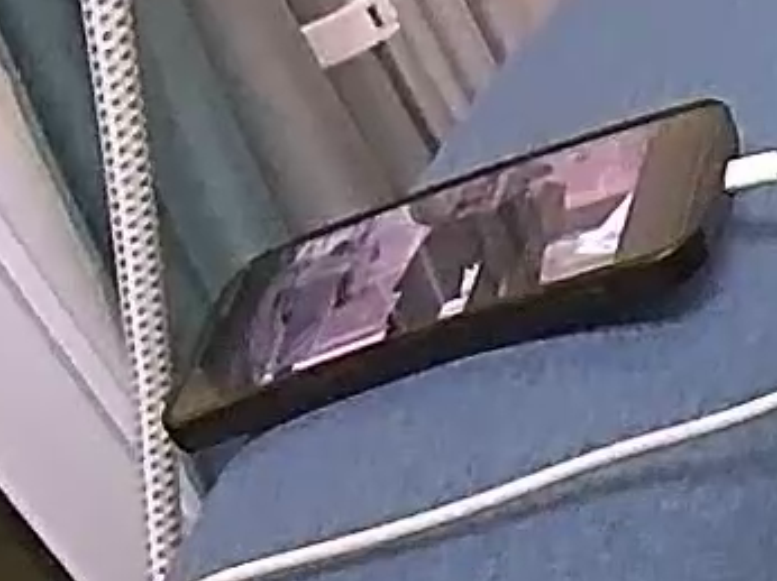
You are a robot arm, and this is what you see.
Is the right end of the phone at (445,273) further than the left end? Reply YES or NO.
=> NO
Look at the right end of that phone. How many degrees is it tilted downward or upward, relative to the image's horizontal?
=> 20 degrees upward
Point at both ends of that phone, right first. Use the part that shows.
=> (747,177) and (154,390)
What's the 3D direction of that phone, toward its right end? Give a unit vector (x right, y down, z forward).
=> [0.86, -0.27, -0.43]
